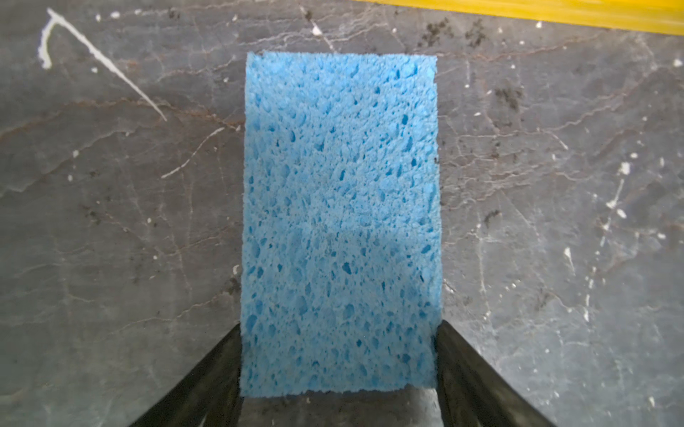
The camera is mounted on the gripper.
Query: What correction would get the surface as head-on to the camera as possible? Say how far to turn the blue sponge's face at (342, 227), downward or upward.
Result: 0°
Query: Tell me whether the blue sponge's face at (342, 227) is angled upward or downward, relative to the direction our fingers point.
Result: Up
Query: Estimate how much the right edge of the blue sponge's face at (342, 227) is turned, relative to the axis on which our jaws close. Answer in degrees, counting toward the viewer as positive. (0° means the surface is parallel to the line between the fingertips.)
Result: -2
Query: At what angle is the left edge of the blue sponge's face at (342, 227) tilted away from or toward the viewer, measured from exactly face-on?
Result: 3° toward
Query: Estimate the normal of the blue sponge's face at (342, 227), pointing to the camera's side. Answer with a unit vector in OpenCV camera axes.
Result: [0.05, -0.06, -1.00]
